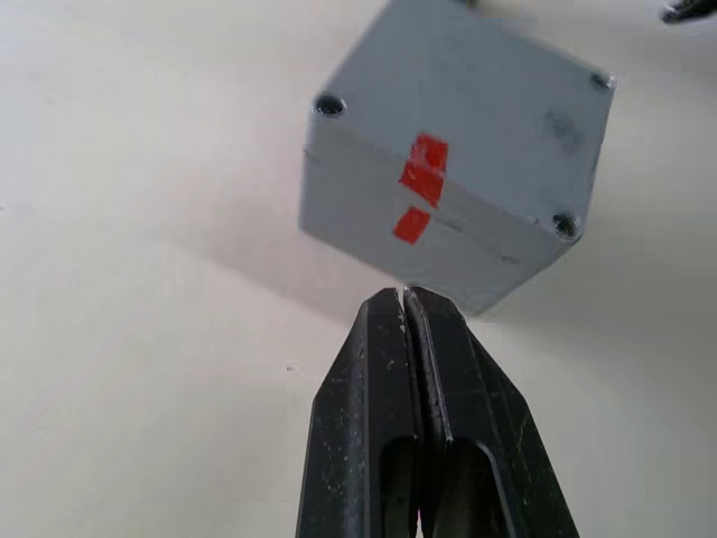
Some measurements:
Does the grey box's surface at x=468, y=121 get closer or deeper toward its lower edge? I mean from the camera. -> Closer.
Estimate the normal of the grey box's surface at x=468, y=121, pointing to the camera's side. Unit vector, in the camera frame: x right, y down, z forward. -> x=0.18, y=-0.44, z=-0.88
